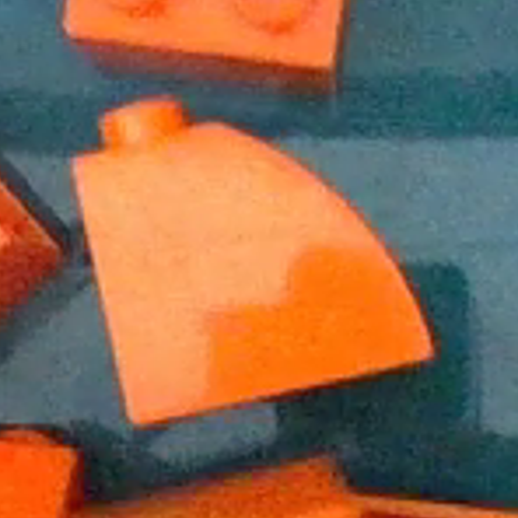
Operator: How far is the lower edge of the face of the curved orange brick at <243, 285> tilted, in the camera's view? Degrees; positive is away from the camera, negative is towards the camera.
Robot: -5
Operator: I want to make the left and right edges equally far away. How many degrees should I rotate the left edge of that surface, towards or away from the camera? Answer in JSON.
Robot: {"turn": "towards", "degrees": 2}
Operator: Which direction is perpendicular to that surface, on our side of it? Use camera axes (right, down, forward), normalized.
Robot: (-0.03, -0.10, -0.99)
